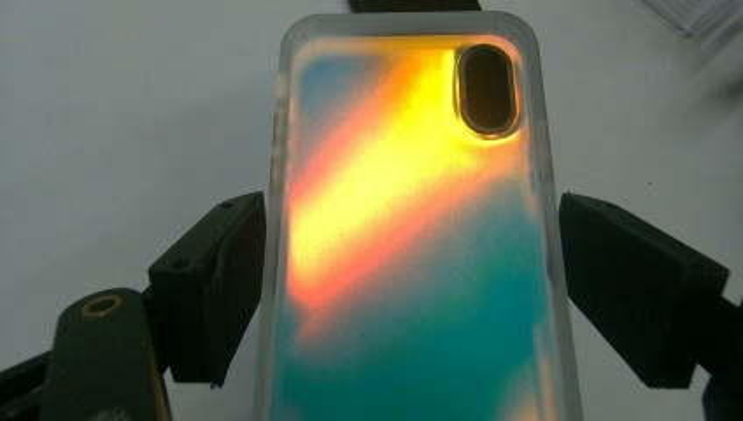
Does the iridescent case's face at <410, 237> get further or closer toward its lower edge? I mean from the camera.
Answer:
Closer.
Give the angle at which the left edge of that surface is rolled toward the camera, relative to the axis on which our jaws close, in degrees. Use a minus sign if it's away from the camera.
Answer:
-2
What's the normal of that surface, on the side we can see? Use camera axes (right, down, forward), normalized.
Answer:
x=-0.03, y=-0.24, z=-0.97
